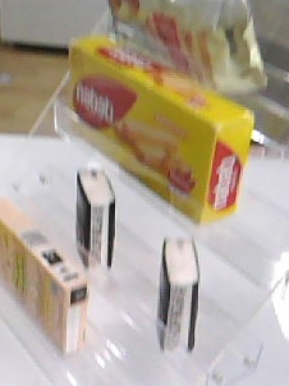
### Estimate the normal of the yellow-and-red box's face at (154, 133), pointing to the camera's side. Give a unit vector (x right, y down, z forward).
(-0.78, 0.27, -0.56)

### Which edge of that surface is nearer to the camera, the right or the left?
the right edge

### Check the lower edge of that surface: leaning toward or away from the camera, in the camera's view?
away from the camera

